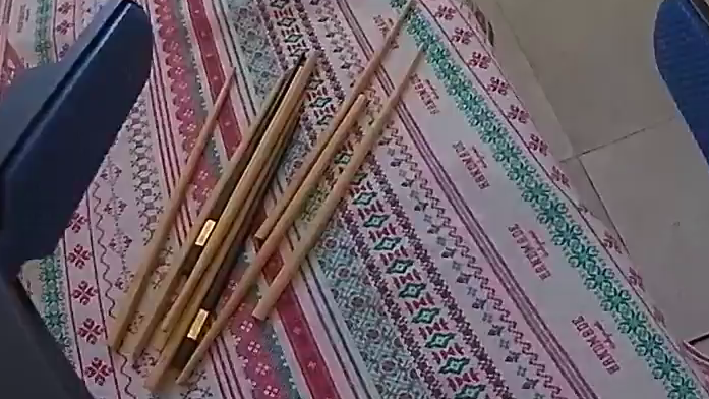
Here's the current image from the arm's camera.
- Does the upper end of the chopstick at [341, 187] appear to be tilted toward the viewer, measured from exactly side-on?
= no
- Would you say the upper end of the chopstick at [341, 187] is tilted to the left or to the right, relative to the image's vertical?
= right
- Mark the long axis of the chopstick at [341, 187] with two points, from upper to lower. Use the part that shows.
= [421, 50] and [257, 318]
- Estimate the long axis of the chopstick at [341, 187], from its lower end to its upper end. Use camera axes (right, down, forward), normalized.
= (0.45, -0.81, 0.37)
